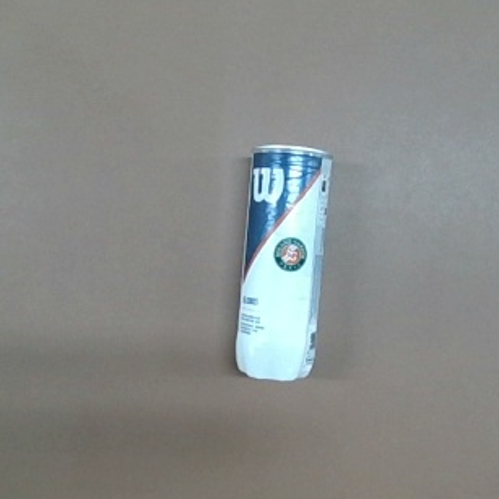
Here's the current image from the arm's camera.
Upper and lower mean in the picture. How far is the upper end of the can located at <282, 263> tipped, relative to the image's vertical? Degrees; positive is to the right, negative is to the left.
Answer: 6
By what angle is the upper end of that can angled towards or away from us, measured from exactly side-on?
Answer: towards us by 3 degrees
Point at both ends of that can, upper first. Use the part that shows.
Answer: <293, 145> and <270, 379>
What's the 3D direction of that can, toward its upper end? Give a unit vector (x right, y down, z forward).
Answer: [0.09, -1.00, -0.03]
